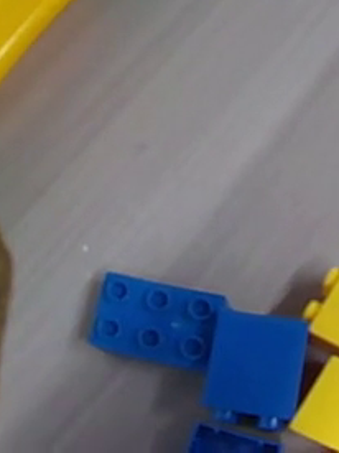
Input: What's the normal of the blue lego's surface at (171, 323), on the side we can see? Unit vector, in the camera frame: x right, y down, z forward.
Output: (-0.17, -0.33, -0.93)
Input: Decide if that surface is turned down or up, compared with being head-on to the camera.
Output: up
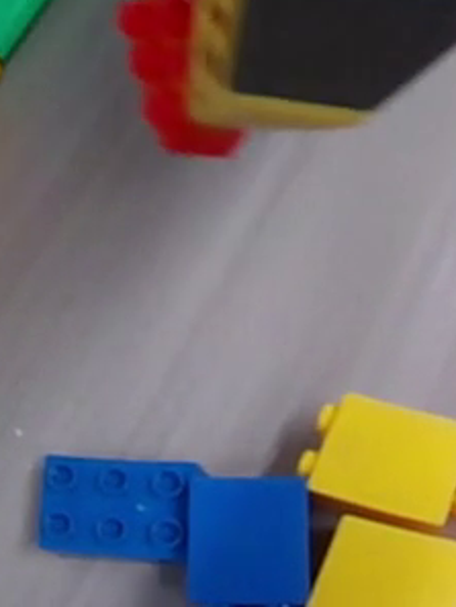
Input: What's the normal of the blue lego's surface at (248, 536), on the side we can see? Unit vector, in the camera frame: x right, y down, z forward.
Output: (-0.17, -0.40, -0.90)
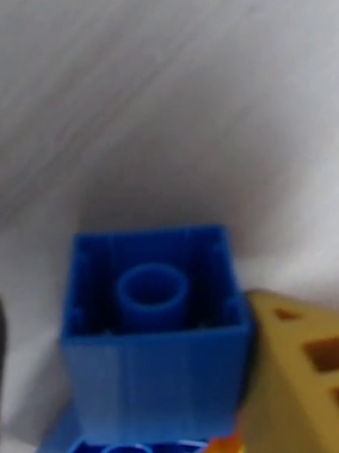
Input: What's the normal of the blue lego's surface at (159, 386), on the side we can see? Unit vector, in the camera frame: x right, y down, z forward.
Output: (0.09, 0.56, -0.82)
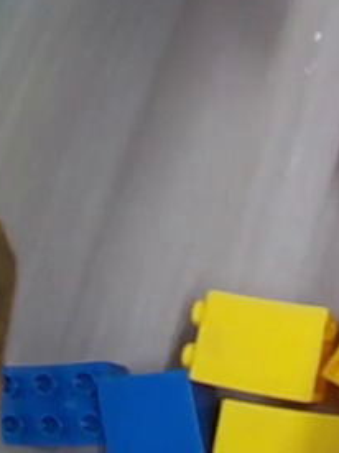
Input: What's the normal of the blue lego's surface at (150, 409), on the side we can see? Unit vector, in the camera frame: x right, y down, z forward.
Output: (-0.33, -0.26, -0.91)
